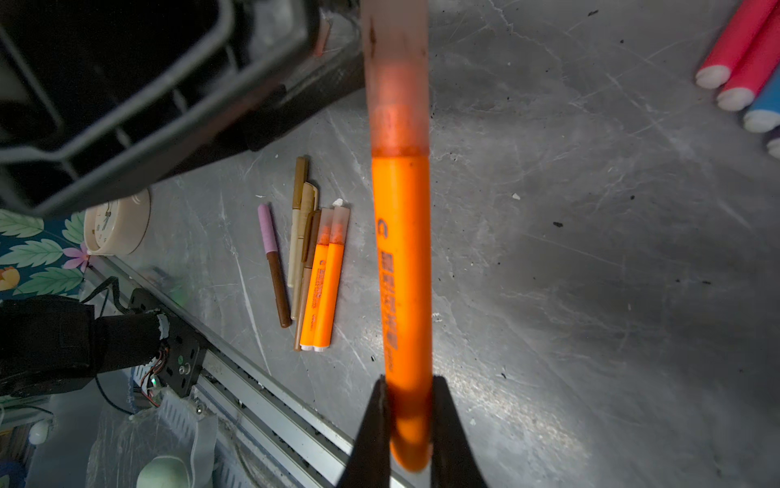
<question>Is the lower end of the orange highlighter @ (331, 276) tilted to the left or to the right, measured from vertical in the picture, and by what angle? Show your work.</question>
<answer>Ends: lower (320, 351); upper (342, 206)
Result: 9 deg left</answer>
